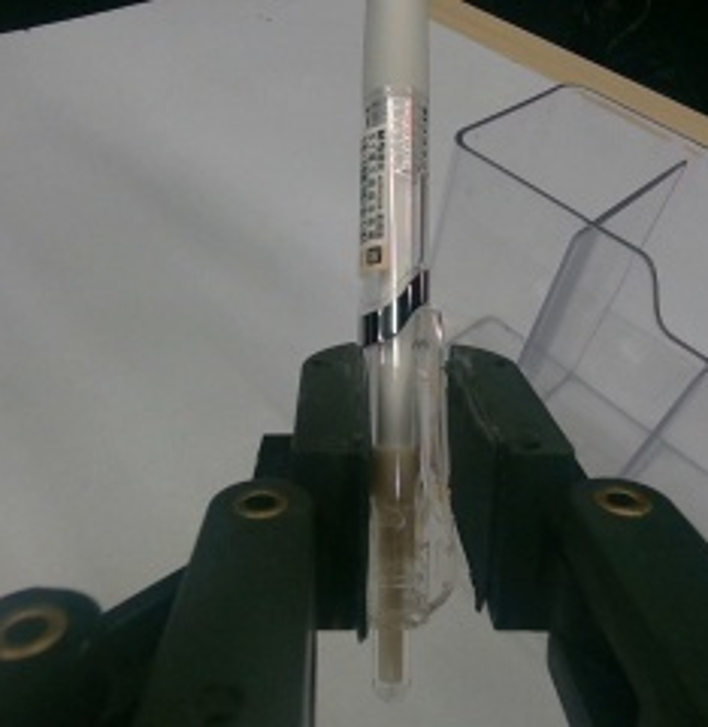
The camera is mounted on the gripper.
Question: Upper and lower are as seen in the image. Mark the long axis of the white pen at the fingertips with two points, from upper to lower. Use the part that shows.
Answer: 391,0 and 408,698

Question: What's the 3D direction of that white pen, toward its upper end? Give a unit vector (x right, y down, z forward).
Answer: (-0.02, -1.00, 0.09)

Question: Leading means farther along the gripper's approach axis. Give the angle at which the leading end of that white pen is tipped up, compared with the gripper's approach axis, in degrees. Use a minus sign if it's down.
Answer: 67

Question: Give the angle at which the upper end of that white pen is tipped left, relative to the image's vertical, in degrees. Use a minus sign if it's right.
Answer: 1

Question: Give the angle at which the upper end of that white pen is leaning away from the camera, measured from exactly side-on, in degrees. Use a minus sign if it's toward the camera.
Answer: 8

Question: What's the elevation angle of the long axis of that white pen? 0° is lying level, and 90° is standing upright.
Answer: 35 degrees

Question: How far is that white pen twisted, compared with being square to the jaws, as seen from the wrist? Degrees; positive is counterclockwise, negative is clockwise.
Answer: 1

